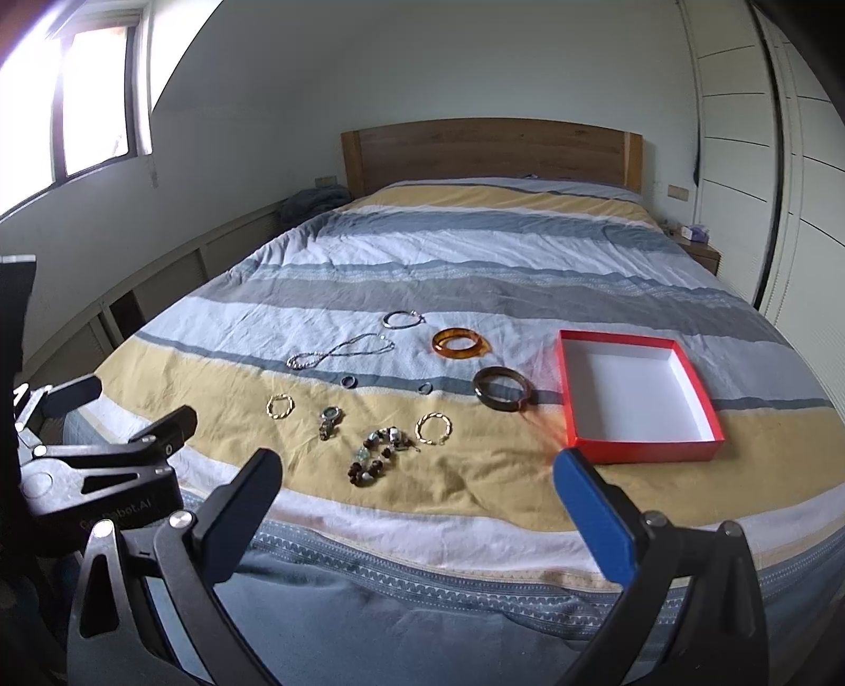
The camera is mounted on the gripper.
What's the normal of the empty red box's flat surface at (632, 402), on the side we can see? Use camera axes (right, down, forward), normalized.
x=-0.13, y=-0.81, z=-0.58
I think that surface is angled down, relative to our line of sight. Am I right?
no
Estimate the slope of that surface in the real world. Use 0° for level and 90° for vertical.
4 degrees
